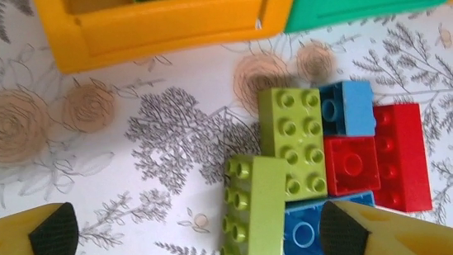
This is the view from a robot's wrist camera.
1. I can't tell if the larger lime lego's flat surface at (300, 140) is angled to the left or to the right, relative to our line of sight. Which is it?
To the right.
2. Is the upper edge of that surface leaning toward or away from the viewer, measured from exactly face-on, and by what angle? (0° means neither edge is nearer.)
1° away from the viewer.
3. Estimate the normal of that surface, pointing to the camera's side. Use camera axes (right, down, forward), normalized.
x=0.29, y=-0.05, z=-0.95
